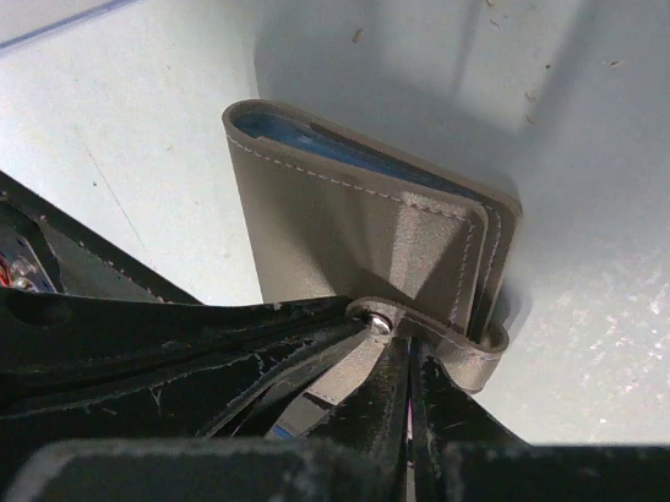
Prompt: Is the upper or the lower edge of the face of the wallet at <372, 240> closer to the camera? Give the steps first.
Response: Normal (right, down, forward): x=-0.50, y=0.57, z=-0.65
Result: Upper

